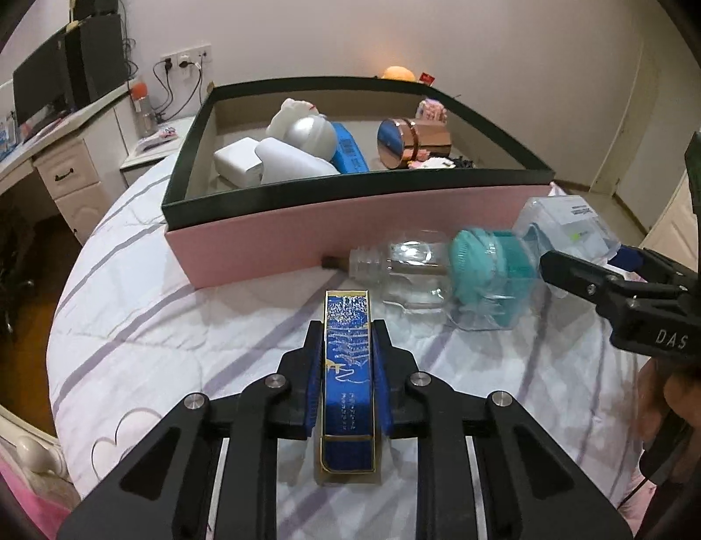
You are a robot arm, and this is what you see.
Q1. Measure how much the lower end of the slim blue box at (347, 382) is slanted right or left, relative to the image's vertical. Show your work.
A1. Ends: lower (347, 472); upper (347, 290)
Result: 0 deg.

